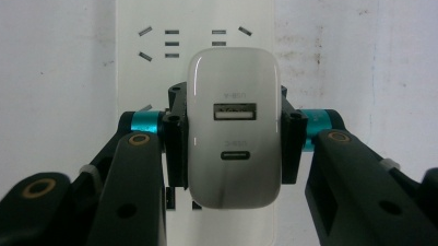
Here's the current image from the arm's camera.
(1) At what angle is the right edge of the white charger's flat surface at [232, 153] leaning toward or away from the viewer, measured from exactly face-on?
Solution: Away by 6°
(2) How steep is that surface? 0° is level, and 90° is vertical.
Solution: 4°
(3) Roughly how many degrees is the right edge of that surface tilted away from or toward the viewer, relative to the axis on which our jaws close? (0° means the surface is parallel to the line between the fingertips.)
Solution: 0°
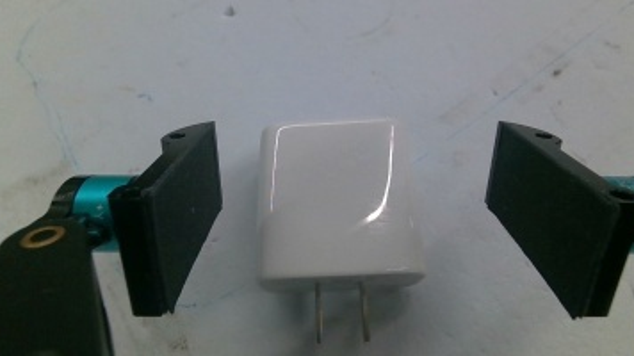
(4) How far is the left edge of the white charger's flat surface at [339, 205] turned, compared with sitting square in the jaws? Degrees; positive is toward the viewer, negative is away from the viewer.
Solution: -2
